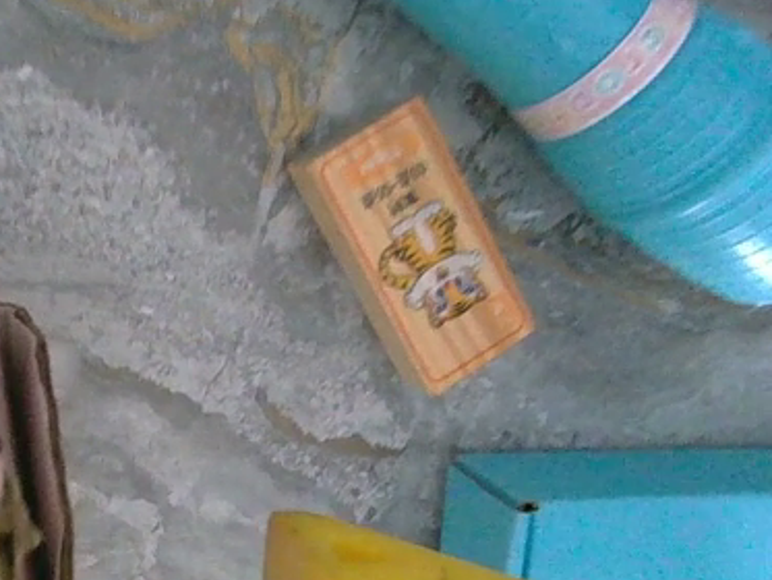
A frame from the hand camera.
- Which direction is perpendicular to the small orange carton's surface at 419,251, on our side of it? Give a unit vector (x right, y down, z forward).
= (0.43, 0.14, -0.89)
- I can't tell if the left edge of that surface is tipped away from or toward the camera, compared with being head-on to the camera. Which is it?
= Toward
